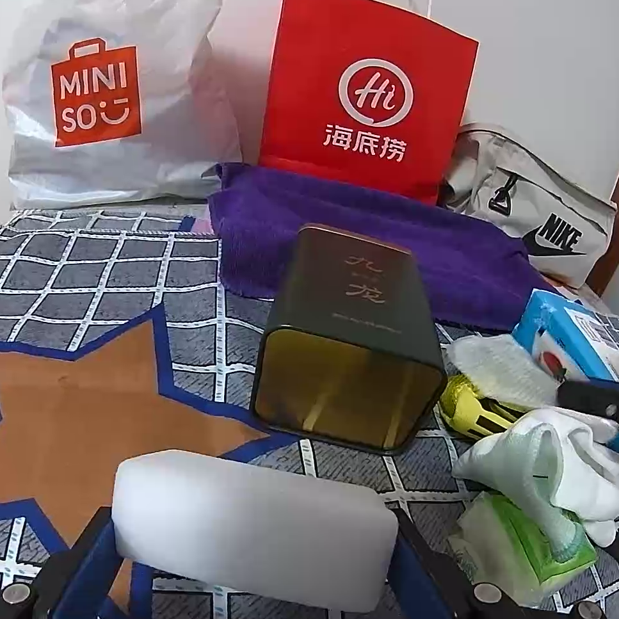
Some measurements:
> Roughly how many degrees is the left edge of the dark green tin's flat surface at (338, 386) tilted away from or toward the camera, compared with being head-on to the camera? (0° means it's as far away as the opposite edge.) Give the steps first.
Normal (right, down, forward): [-0.10, 0.55, -0.83]
Result: Away from the camera by 5°.
